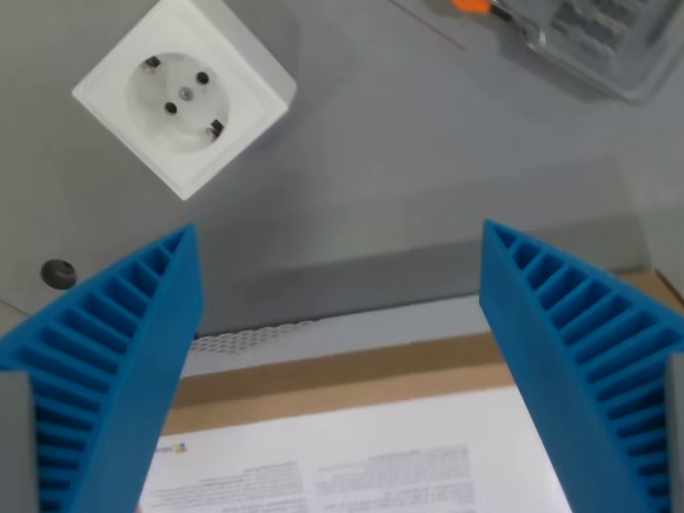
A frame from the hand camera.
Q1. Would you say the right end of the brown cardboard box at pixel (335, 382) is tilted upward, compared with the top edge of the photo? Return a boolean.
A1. True

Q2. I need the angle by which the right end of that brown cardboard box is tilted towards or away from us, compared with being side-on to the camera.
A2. 5° towards.

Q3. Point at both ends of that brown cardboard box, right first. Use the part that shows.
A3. (507, 357) and (161, 408)

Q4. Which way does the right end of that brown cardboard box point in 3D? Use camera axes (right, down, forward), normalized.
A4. (0.99, -0.16, -0.05)

